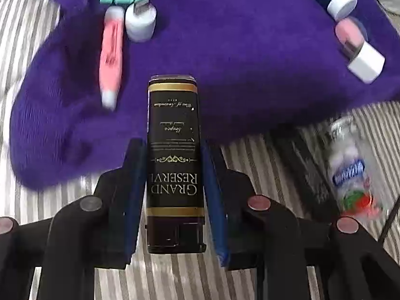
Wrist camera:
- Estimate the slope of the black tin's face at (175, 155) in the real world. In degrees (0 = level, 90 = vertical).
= 5°
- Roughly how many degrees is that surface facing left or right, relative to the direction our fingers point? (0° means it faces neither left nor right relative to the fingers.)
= 4° right
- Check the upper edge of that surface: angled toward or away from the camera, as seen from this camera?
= Away
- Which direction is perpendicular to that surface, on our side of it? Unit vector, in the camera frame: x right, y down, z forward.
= x=0.15, y=-0.26, z=-0.95
